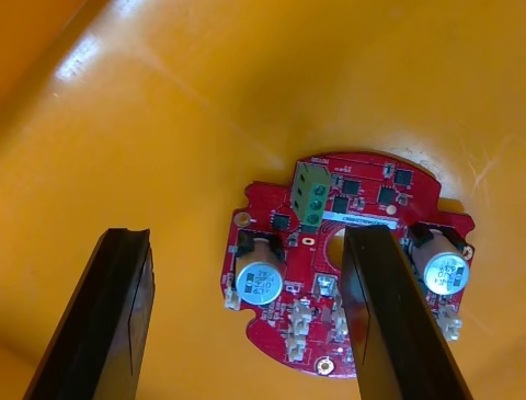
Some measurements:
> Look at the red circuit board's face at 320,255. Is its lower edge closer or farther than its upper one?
farther
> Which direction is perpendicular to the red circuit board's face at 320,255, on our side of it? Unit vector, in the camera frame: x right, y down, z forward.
(0.04, 0.46, -0.89)
